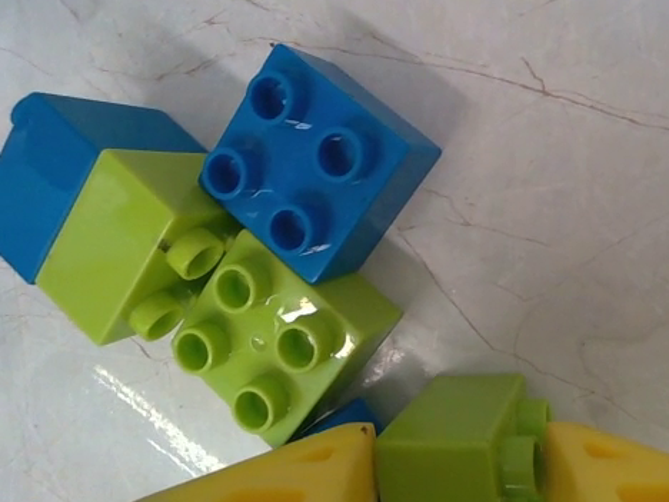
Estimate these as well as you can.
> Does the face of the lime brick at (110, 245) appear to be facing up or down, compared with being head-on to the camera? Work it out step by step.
Normal (right, down, forward): x=-0.46, y=0.13, z=-0.88
Result: Down
